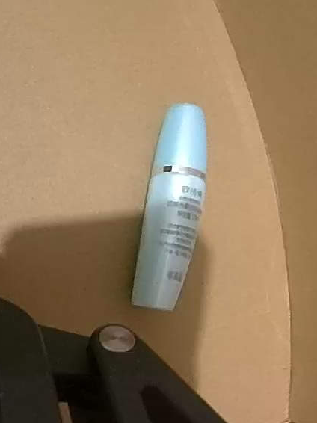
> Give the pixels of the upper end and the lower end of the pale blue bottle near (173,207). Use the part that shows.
(184,103) and (150,309)
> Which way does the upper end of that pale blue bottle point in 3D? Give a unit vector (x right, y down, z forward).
(0.15, -0.97, 0.19)
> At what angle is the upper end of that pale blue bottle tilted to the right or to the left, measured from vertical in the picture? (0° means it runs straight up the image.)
right by 9°
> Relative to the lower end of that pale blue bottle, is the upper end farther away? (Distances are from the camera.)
yes
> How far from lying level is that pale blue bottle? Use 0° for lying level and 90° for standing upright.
3°
